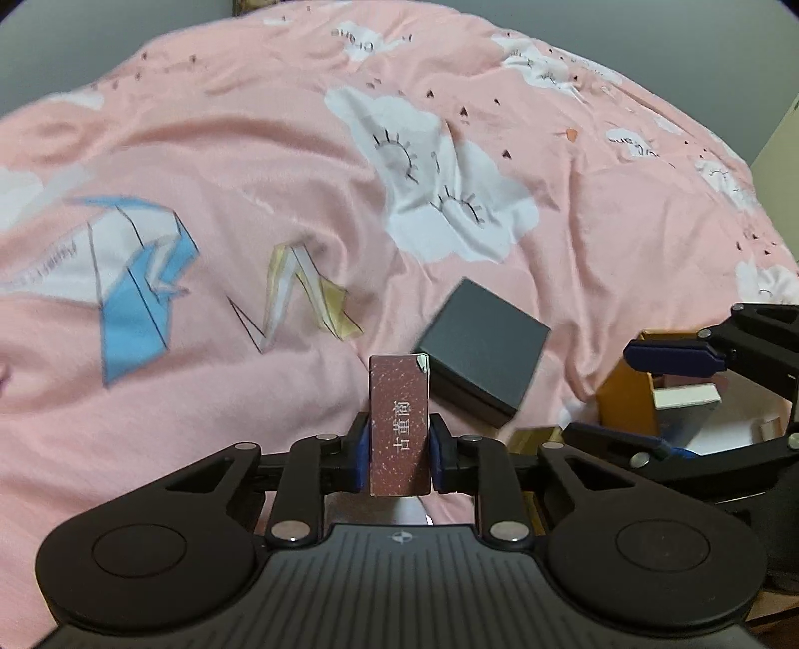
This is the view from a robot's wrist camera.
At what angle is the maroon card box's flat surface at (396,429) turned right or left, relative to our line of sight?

right by 4 deg

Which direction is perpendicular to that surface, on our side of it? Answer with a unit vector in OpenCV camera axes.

(0.08, -0.40, -0.91)

